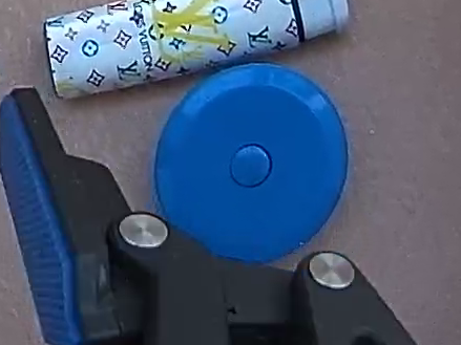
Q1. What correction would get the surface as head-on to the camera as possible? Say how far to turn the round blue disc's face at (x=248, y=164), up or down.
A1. turn it up by 4°

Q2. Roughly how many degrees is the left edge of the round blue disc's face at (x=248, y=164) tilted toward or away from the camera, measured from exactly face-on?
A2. away by 1°

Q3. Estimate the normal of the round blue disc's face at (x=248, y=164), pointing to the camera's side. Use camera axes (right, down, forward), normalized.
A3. (-0.04, 0.09, -1.00)

